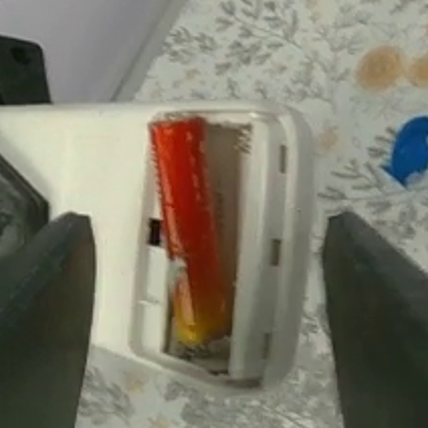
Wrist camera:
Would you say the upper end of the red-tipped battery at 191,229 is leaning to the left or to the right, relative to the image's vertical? To the left.
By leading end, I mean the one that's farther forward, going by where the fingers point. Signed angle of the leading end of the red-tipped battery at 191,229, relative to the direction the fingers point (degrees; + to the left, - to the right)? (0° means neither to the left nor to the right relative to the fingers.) 11
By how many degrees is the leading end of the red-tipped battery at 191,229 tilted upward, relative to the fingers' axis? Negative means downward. 32
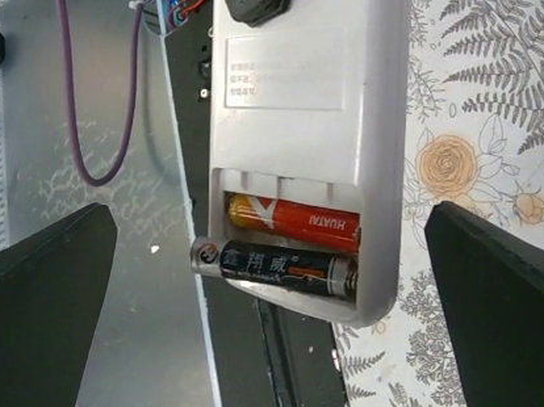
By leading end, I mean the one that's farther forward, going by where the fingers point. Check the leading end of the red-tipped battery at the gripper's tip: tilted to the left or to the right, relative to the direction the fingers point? To the left.
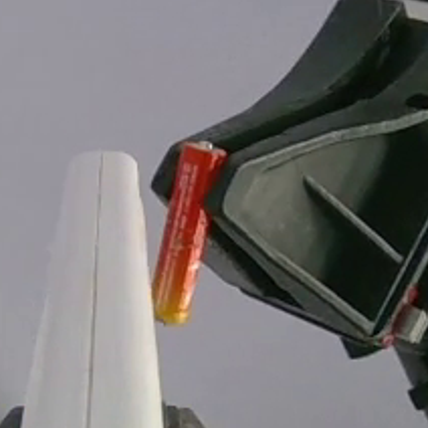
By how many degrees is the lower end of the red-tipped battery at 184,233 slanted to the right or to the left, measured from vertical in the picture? To the left by 10°.
